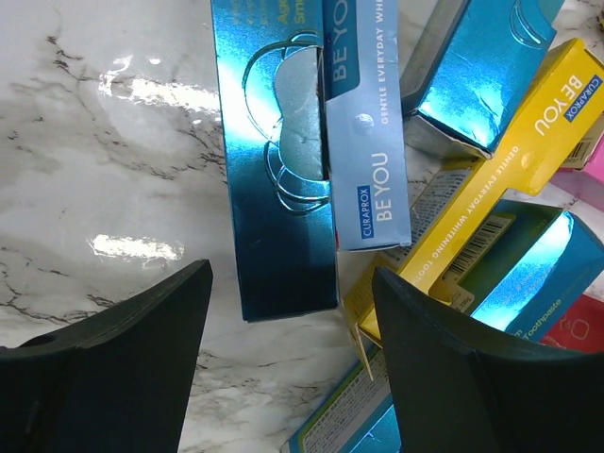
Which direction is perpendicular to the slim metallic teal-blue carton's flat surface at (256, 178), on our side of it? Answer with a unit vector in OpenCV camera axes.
(0.14, 0.17, -0.97)
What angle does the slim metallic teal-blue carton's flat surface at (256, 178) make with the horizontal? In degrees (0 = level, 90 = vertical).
1 deg.
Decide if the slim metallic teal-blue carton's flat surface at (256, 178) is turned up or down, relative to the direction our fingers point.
Up.
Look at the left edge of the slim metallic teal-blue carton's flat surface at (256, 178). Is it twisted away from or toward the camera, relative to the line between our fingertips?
Toward.
